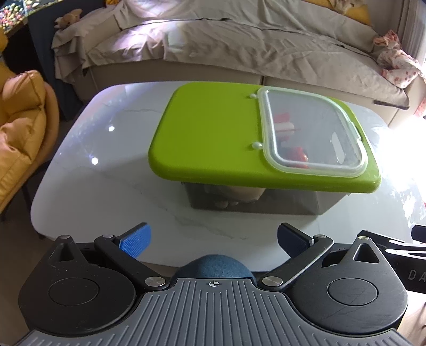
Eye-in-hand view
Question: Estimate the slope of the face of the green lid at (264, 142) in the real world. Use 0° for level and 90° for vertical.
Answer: 2 degrees

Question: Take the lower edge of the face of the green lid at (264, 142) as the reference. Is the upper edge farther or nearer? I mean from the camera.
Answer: farther

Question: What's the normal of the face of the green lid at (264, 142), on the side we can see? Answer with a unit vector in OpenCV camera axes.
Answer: x=-0.02, y=-0.57, z=-0.82

